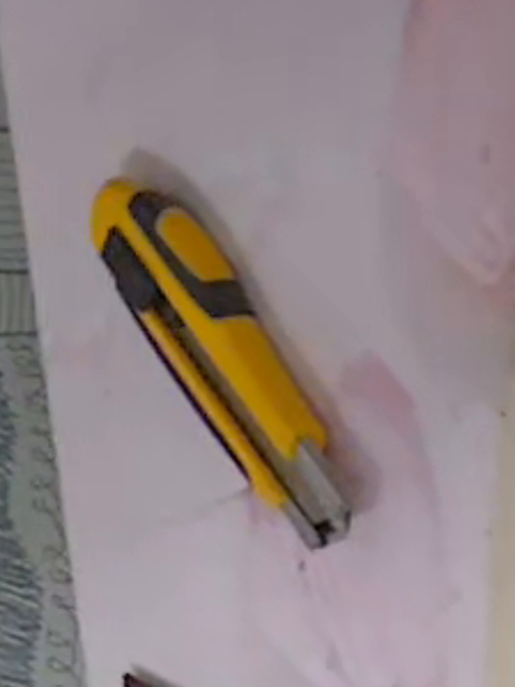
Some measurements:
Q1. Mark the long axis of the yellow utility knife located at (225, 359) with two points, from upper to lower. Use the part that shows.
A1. (115, 177) and (333, 540)

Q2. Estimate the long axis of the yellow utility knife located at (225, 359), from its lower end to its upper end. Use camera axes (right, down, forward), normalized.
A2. x=-0.48, y=-0.72, z=0.50

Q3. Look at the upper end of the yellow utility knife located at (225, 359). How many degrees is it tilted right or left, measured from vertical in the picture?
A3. left by 31°

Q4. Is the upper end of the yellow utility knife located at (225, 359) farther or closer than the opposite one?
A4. farther

